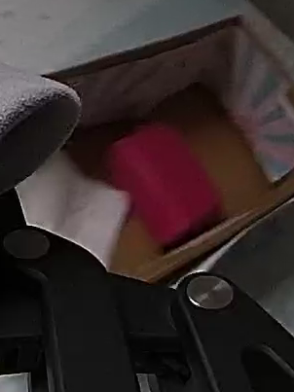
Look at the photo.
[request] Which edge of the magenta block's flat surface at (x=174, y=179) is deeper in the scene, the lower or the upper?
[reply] upper
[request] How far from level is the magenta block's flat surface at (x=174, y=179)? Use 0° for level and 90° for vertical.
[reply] 2 degrees
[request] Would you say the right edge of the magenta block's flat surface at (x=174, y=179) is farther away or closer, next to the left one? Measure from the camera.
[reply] farther away
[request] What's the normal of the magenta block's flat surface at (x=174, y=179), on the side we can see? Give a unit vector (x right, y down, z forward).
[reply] x=0.38, y=-0.39, z=-0.84
